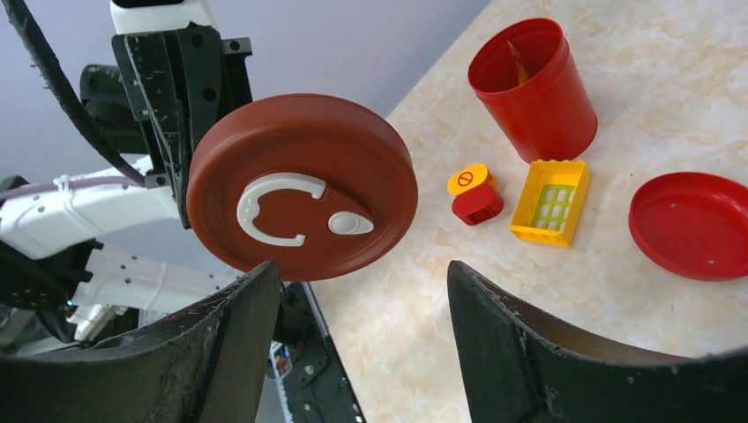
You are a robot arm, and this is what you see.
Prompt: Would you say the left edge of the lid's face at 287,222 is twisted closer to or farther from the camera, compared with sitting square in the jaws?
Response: Closer to the camera.

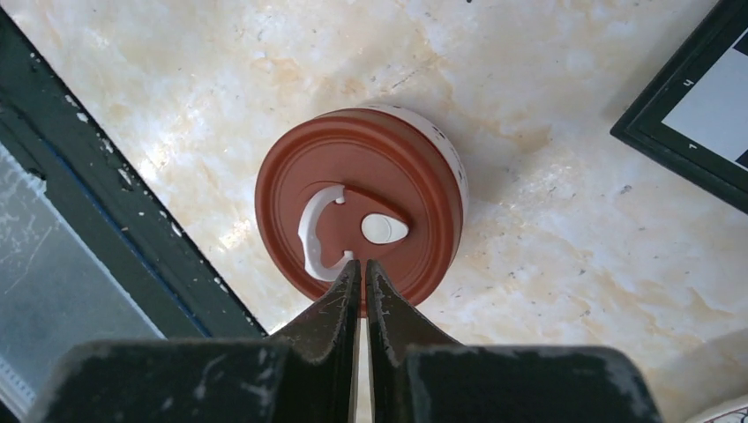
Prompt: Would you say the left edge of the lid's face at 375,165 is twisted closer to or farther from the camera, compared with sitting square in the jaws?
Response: Farther from the camera.

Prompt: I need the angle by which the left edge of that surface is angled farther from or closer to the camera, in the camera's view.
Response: 22° farther from the camera.

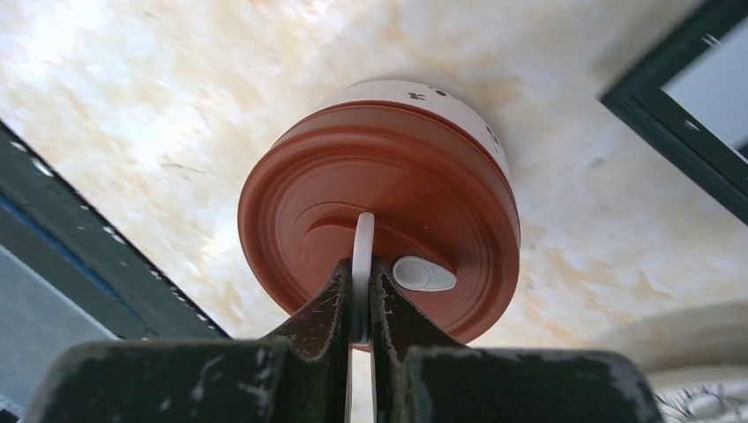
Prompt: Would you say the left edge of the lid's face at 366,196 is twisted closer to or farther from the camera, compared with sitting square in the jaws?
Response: Farther from the camera.

